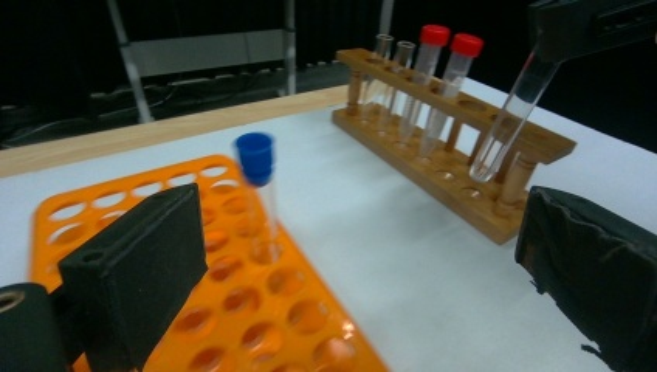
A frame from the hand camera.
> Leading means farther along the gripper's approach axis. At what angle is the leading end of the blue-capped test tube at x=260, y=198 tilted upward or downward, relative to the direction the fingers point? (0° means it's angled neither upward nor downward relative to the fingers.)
67 degrees down
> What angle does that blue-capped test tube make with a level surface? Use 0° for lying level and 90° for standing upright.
87 degrees
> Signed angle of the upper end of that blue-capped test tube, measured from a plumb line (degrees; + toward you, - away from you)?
3
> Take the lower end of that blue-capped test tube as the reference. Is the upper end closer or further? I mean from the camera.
closer
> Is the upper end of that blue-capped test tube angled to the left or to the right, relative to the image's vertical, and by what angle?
5 degrees left
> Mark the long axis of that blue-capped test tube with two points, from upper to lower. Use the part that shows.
x=255, y=132 and x=265, y=264
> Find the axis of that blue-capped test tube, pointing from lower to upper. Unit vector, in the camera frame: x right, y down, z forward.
(0.07, -0.76, -0.65)
